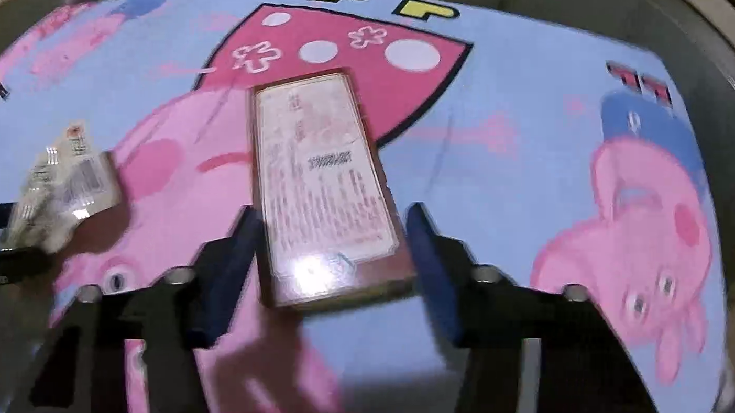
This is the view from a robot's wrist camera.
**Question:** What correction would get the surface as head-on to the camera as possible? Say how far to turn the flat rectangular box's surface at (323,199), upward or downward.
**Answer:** turn it 29° downward

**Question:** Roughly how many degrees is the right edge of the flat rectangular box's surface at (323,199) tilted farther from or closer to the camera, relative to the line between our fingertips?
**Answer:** 9° closer to the camera

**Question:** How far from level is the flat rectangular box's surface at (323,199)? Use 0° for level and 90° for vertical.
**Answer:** 3°

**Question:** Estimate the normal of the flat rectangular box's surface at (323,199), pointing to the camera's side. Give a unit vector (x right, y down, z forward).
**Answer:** x=-0.06, y=-0.46, z=-0.89

